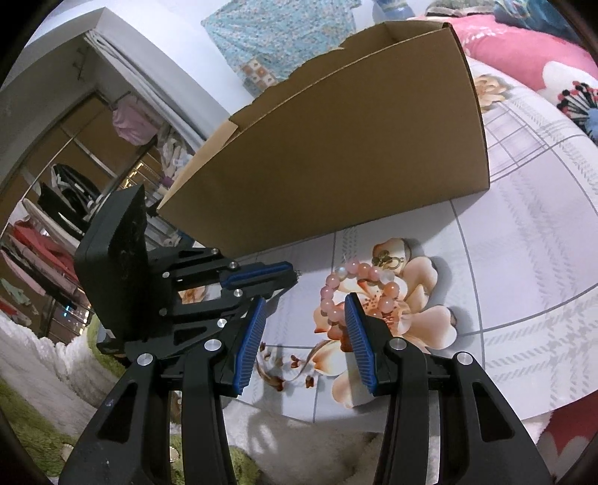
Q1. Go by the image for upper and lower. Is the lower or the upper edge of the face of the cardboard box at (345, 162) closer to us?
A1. the upper edge

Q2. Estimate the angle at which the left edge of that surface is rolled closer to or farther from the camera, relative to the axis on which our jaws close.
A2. 8 degrees farther from the camera

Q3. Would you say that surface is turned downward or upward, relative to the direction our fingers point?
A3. downward

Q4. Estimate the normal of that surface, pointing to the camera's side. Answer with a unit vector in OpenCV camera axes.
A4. (-0.16, 0.84, -0.51)

